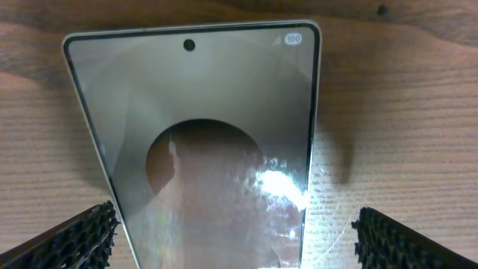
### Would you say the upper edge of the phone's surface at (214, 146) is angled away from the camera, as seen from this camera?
No.

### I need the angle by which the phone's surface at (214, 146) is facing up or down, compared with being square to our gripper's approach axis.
0°.

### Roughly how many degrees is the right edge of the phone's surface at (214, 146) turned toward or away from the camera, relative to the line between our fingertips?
1° away.

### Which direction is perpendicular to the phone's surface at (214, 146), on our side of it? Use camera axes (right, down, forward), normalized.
[0.01, 0.44, -0.90]

